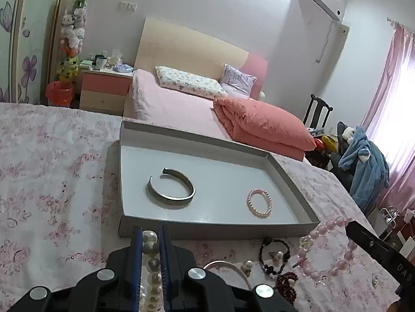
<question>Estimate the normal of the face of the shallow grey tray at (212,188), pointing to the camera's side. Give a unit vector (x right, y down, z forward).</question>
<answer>(0.39, -0.80, -0.46)</answer>
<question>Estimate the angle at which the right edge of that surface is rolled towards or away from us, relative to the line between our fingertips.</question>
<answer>13° away from us.</answer>
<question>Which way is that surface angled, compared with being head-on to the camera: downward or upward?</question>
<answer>Upward.</answer>
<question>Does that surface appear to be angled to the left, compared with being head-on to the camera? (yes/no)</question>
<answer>No.</answer>
